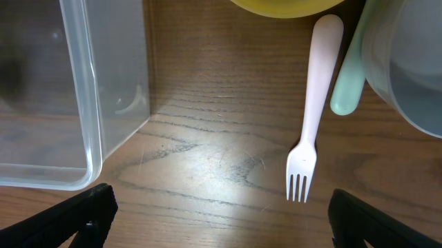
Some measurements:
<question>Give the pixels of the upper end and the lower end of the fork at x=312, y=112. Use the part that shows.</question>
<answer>x=332, y=14 and x=294, y=202</answer>
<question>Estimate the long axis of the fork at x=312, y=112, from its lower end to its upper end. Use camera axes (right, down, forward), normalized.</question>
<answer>x=0.06, y=-0.94, z=-0.35</answer>
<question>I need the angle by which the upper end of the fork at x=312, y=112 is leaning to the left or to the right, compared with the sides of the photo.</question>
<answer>To the right by 12°</answer>
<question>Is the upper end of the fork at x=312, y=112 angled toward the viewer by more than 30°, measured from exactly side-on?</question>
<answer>No</answer>
